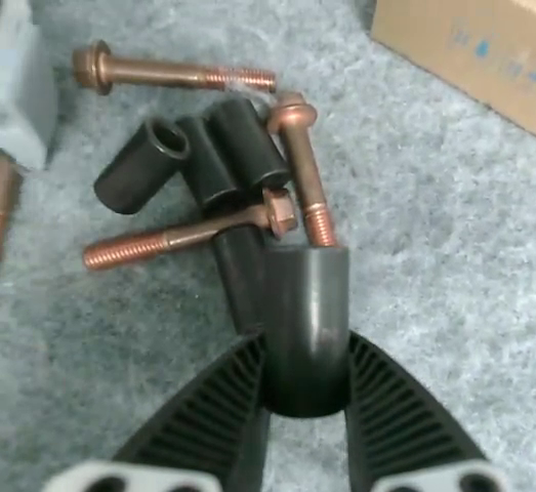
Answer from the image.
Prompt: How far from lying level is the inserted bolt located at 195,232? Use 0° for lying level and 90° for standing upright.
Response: 6°

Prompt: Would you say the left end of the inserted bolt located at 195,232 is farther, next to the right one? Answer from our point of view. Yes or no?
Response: yes

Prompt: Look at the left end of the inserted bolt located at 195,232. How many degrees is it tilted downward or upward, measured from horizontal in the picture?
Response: down by 15°

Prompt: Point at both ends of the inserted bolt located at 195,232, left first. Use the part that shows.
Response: 84,261 and 293,206

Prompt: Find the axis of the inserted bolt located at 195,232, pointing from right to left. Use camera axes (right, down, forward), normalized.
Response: [-0.96, 0.26, 0.10]

